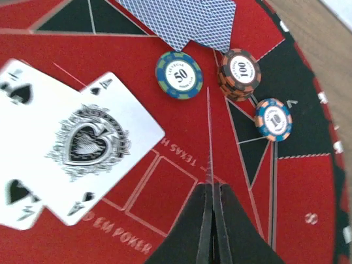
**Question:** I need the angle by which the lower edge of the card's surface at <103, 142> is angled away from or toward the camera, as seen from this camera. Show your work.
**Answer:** Normal (right, down, forward): [0.38, -0.16, -0.91]
Result: 7° toward

